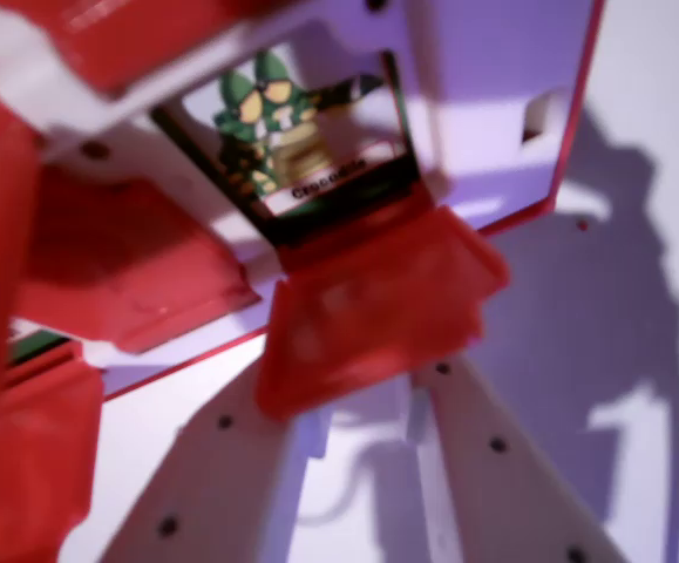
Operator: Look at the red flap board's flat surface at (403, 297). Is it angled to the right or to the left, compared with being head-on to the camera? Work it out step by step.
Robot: Normal (right, down, forward): [-0.26, -0.67, -0.69]
Result: to the left
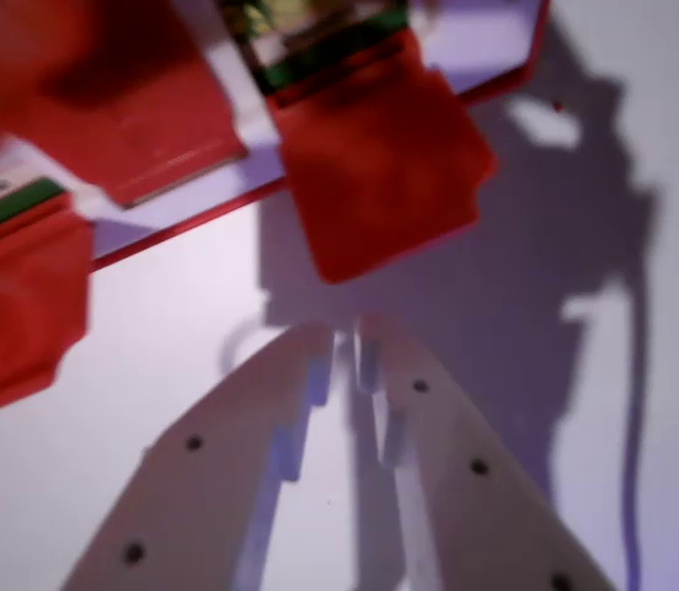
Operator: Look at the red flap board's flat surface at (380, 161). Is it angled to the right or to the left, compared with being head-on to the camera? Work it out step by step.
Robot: Normal (right, down, forward): [-0.25, -0.39, -0.89]
Result: to the left
